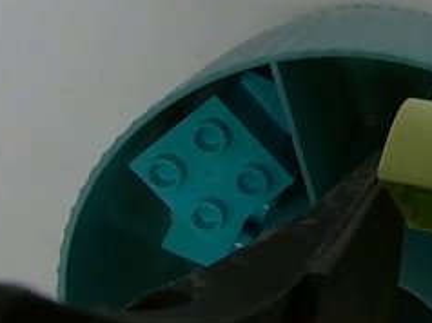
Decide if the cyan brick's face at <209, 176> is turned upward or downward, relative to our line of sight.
down

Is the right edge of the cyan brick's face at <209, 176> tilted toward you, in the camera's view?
yes

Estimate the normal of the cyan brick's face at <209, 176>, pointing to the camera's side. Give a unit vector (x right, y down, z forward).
(-0.28, 0.34, -0.90)

